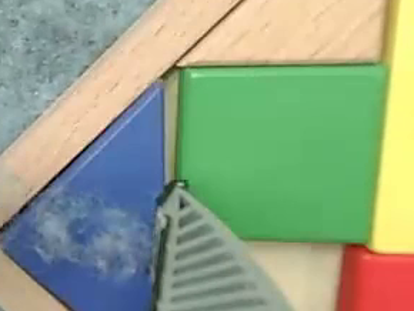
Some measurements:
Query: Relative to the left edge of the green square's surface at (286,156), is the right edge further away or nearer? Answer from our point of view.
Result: further away
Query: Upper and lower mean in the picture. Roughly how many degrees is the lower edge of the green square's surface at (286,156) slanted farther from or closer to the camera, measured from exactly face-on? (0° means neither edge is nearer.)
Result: farther by 18°
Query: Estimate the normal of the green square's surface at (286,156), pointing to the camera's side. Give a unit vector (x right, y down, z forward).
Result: x=0.20, y=0.30, z=-0.93
